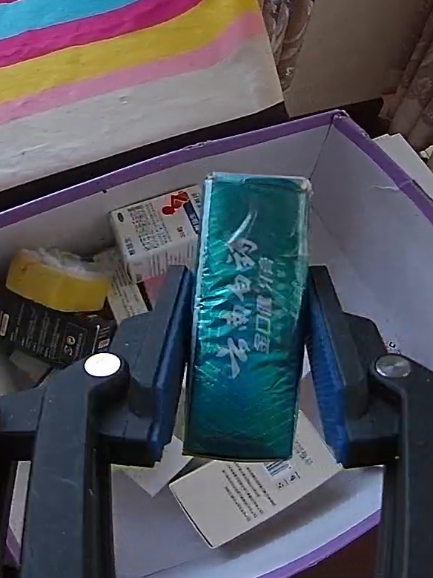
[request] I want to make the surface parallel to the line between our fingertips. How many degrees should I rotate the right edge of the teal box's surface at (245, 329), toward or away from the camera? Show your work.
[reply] Normal (right, down, forward): [-0.04, -0.10, -0.99]
Line between the fingertips: [1.00, 0.01, -0.06]
Result: Turn it 1 degree toward the camera.
